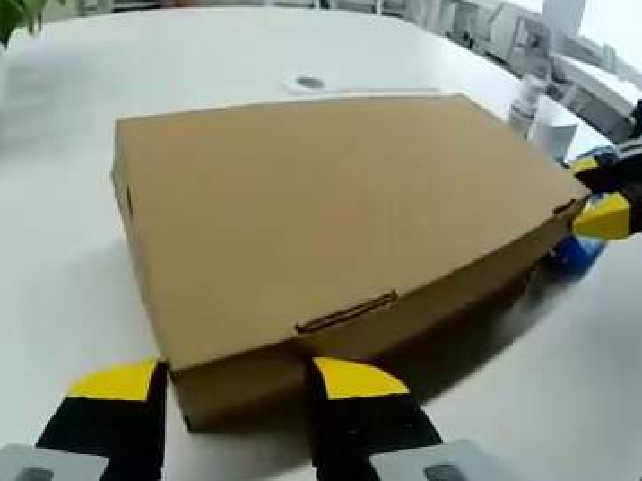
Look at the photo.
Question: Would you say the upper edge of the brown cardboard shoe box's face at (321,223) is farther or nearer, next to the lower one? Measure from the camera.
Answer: Farther.

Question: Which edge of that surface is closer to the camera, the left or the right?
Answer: The left edge.

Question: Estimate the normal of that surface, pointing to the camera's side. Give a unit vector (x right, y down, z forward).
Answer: [0.20, -0.69, -0.69]

